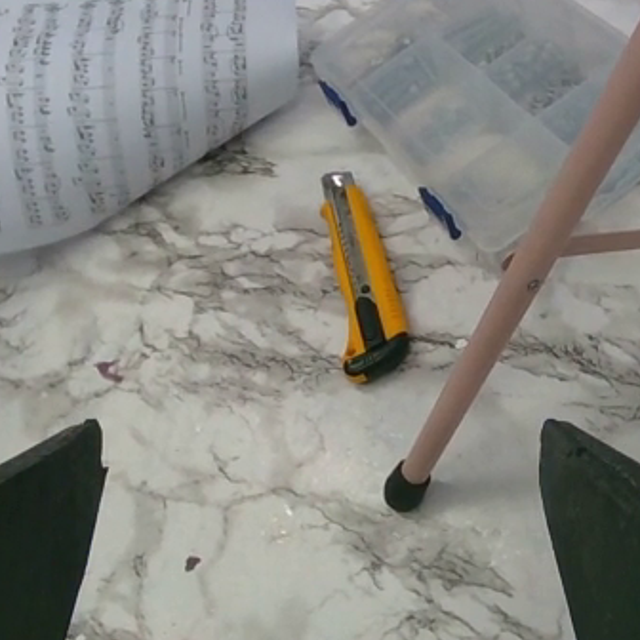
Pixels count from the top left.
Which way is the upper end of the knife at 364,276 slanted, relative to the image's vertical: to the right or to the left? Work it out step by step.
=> Ends: upper 338,171; lower 389,378
Result: left
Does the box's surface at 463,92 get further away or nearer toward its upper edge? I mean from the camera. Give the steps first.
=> Normal (right, down, forward): (-0.36, -0.46, -0.81)
Result: further away
